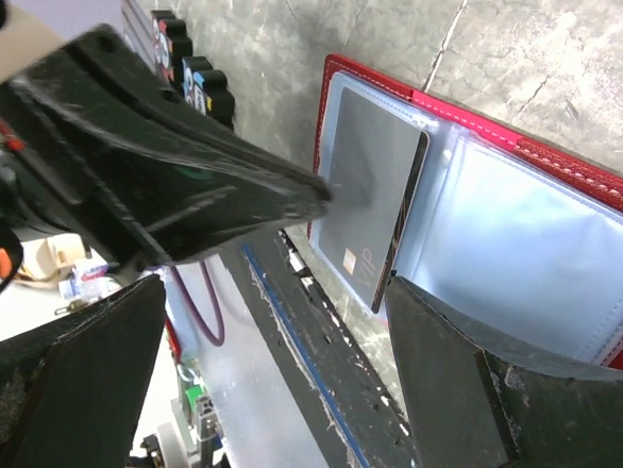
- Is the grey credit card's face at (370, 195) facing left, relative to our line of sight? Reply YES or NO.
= YES
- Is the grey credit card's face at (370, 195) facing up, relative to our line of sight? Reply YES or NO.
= NO
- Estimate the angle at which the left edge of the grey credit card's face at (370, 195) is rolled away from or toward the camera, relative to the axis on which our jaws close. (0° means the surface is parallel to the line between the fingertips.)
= 62° away
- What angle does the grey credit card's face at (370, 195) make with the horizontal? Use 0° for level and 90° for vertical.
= 2°
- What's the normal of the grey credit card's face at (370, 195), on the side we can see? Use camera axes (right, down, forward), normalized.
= (-0.87, 0.20, -0.46)
